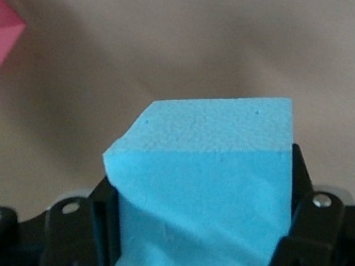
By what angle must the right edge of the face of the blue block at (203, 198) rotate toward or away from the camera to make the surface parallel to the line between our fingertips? turn it 8° away from the camera
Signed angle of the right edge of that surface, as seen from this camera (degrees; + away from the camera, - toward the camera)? -13
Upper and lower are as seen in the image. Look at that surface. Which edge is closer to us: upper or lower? upper
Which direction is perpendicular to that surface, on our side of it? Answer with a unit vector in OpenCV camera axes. (-0.27, 0.29, -0.92)
